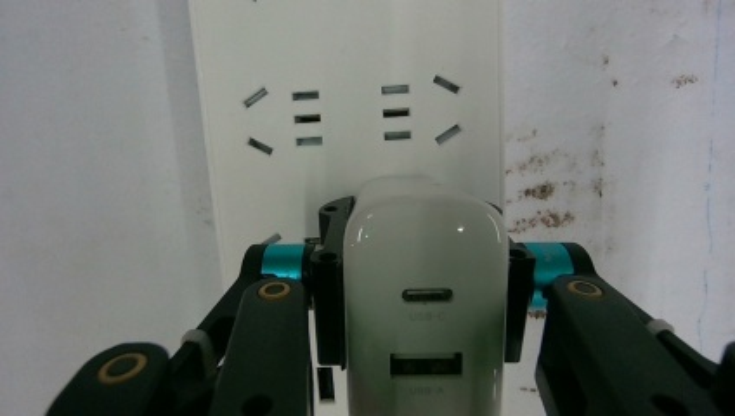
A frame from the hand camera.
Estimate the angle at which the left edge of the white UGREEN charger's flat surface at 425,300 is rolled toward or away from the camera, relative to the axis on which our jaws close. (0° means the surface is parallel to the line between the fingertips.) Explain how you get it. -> Normal (right, down, forward): (-0.04, 0.11, -0.99)
Line between the fingertips: (1.00, 0.01, 0.01)
Result: 2 degrees away
